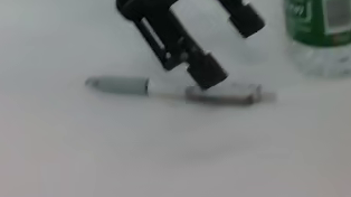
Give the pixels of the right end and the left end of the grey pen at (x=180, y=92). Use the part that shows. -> (x=275, y=101) and (x=86, y=83)
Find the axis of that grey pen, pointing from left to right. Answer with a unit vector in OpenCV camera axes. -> (0.92, 0.09, -0.37)
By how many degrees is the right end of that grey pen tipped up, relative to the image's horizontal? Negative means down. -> -5
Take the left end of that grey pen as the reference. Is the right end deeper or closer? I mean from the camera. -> closer
